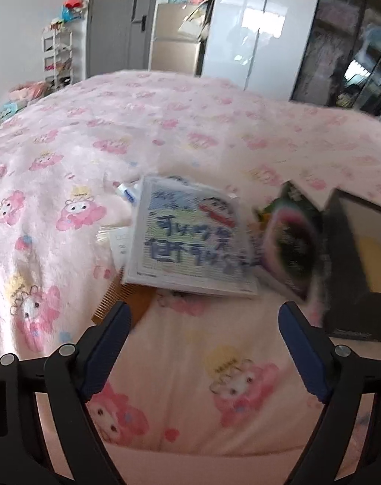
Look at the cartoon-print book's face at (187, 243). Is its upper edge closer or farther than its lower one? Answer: farther
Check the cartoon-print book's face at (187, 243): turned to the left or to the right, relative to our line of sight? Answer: right
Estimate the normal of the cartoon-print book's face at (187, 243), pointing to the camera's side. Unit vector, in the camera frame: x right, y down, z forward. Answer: x=0.36, y=-0.54, z=-0.76
